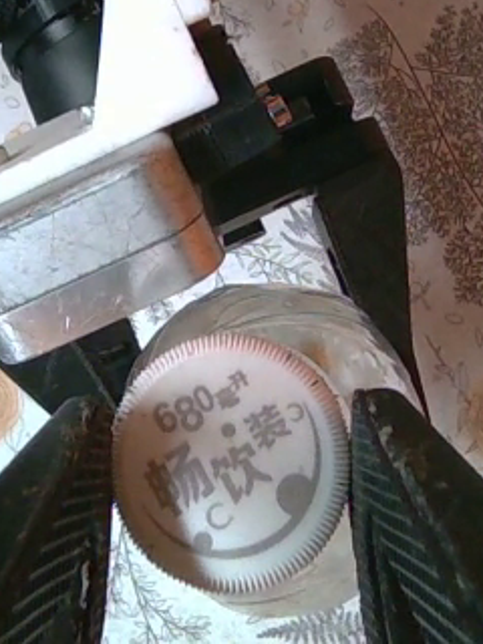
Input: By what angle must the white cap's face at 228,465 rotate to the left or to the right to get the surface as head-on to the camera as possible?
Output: turn it right by 6°
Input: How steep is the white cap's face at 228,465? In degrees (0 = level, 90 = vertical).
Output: 11°
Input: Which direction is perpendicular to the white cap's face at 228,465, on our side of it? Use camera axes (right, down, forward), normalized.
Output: x=-0.08, y=0.01, z=-1.00
